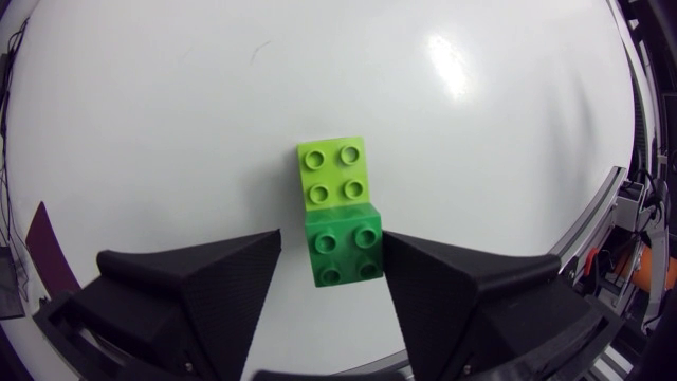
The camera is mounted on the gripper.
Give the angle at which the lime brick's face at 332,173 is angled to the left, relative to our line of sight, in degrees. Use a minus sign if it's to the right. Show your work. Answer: Normal (right, down, forward): [0.12, 0.14, -0.98]
Result: -6
